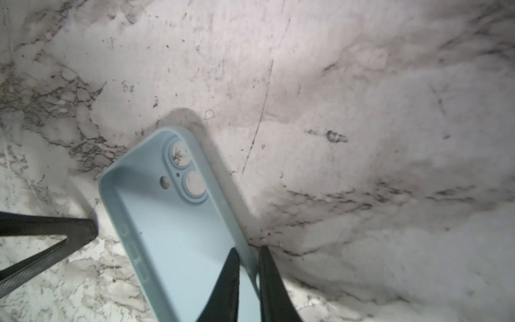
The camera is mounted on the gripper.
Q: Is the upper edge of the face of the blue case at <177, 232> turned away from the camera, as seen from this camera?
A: No
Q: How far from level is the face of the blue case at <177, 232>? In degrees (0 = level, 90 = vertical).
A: 2°
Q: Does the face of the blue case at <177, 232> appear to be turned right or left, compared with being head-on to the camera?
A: Left
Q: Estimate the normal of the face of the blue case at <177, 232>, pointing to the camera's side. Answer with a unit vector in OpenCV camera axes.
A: [-0.26, 0.17, -0.95]
